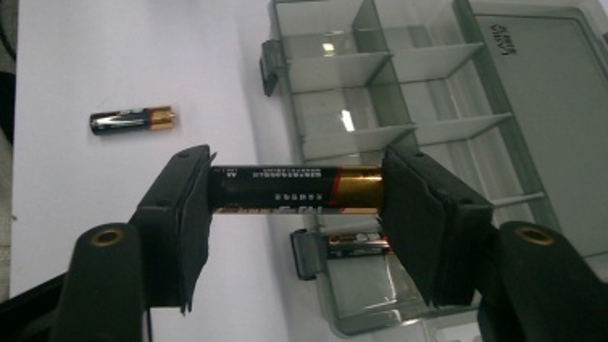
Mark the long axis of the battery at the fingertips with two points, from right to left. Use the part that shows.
(383, 191) and (209, 189)
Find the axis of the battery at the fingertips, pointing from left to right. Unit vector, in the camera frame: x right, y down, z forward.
[0.99, 0.01, 0.12]
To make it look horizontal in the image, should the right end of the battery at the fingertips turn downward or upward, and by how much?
Turn it upward by 1 degree.
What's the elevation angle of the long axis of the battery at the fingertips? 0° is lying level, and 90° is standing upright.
4 degrees.
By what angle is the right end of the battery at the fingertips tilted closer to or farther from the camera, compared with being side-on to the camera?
Farther from the camera by 6 degrees.
